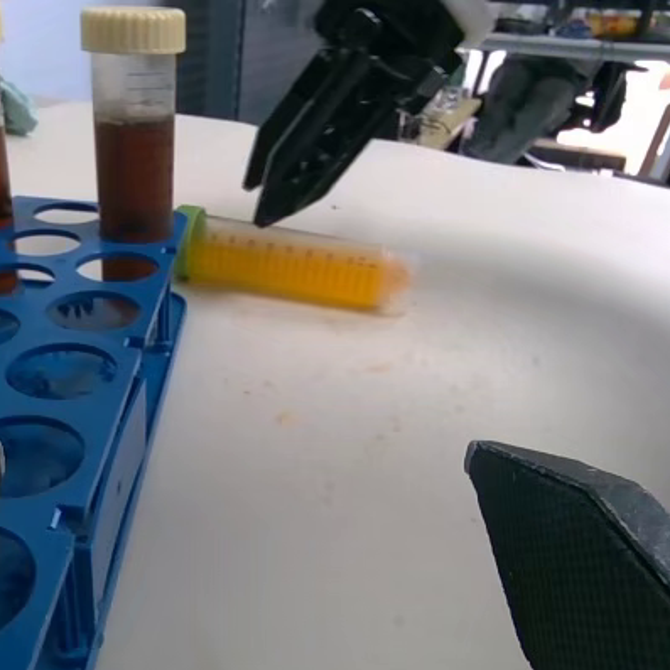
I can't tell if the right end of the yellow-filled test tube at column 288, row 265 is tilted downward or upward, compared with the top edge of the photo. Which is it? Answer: Down.
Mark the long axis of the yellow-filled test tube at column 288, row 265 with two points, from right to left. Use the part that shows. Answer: column 407, row 288 and column 173, row 244
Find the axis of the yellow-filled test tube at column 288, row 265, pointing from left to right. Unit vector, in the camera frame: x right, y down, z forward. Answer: [0.98, 0.22, -0.04]
